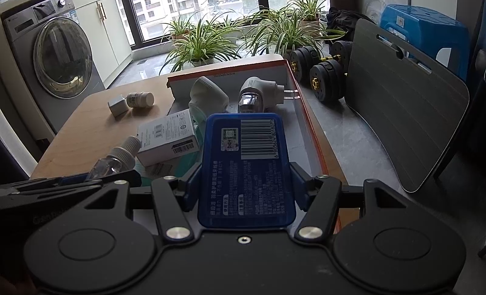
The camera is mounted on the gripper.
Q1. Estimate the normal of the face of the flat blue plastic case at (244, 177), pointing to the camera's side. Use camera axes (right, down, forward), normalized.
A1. (-0.01, -0.59, -0.81)

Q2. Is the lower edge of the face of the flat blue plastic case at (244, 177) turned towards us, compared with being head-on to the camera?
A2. Yes.

